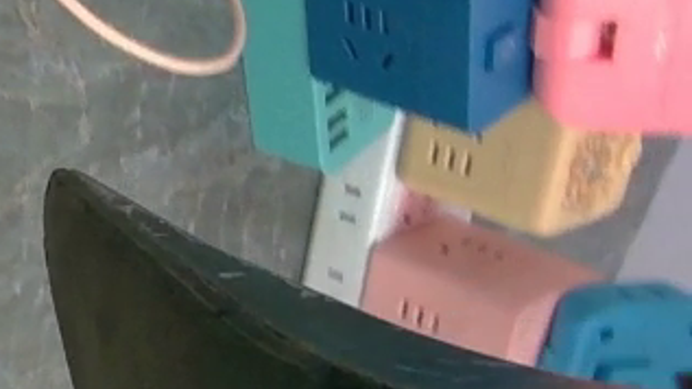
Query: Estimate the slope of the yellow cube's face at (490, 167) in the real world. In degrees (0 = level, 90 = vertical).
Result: 87 deg
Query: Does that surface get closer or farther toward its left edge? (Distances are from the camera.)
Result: Farther
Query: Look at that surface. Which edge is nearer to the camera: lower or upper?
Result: The upper edge
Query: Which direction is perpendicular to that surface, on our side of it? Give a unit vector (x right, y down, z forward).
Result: (-0.60, 0.26, -0.76)
